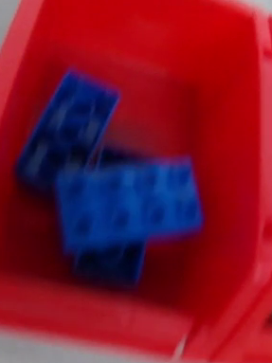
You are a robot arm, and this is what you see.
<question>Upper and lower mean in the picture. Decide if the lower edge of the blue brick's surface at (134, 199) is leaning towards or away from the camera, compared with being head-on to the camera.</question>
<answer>towards the camera</answer>
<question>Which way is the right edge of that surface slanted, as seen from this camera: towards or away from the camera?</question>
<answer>away from the camera</answer>
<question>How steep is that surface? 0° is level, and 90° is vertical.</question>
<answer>4 degrees</answer>
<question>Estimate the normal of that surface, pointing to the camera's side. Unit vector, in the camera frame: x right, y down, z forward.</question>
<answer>[0.29, -0.24, -0.93]</answer>
